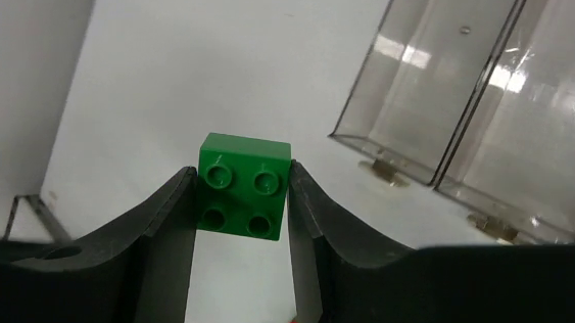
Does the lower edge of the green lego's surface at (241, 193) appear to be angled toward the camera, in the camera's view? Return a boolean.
false
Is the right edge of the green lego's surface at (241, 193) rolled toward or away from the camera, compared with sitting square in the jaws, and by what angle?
toward by 6 deg
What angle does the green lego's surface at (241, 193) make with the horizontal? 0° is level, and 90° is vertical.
38 deg
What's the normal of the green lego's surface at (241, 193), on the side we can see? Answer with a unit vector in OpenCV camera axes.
x=-0.04, y=0.37, z=-0.93
